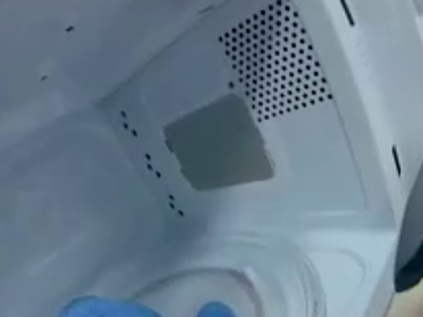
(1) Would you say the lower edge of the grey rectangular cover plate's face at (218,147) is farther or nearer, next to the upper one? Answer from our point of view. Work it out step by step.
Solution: Normal (right, down, forward): (-0.61, 0.43, -0.66)
Result: farther
